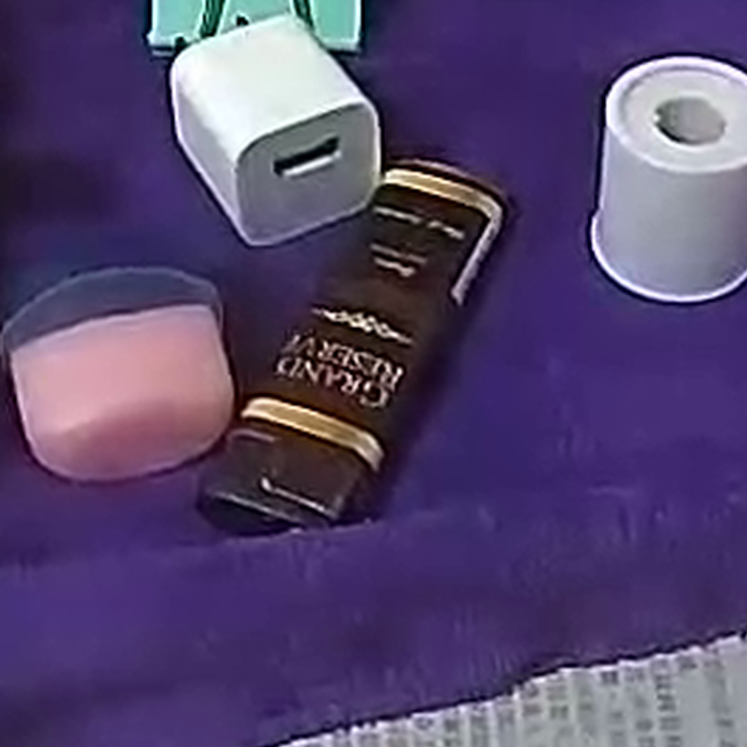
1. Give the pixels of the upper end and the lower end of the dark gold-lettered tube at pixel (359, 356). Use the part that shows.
(460, 167) and (258, 545)
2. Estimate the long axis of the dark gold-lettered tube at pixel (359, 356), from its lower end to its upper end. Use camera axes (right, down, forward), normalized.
(0.38, -0.72, 0.58)
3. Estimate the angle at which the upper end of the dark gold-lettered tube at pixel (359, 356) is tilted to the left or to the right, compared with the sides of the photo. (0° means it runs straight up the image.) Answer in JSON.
{"direction": "right", "degrees": 28}
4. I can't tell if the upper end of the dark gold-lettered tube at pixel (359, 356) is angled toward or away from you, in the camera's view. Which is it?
away
